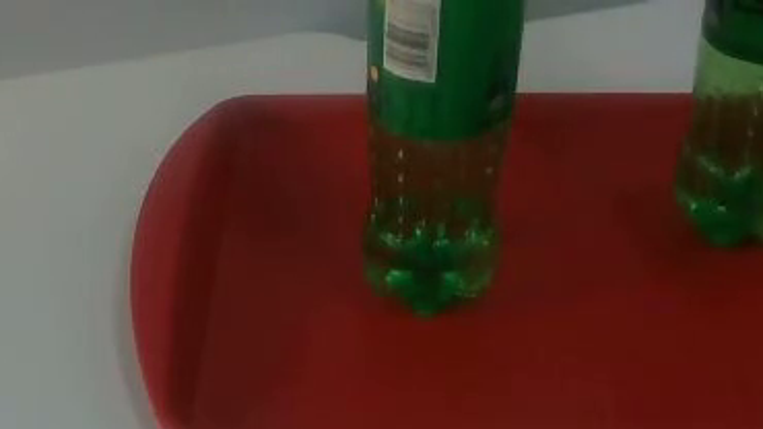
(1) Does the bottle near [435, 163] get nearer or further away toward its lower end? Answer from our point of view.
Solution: Further away.
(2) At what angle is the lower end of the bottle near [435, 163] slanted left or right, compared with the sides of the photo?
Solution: 5° left.
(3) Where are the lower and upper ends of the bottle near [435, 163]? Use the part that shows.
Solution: [423, 314] and [449, 0]
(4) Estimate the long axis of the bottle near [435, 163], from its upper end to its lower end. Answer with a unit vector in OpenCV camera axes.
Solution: (-0.02, 0.75, 0.66)
